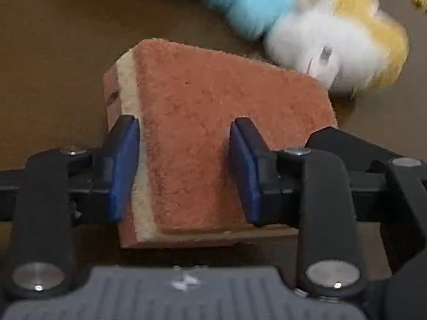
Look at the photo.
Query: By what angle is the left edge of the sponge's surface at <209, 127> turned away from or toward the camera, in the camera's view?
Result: 36° toward.
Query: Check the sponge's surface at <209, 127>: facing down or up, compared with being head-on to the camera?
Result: Up.
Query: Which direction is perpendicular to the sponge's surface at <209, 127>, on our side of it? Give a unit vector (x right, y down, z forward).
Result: [0.55, -0.29, -0.78]
